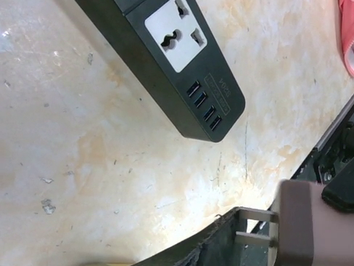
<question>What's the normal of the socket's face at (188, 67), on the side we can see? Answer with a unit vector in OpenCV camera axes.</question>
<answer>(0.63, 0.12, -0.77)</answer>
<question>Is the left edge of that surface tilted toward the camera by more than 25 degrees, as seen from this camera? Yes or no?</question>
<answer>Yes.</answer>
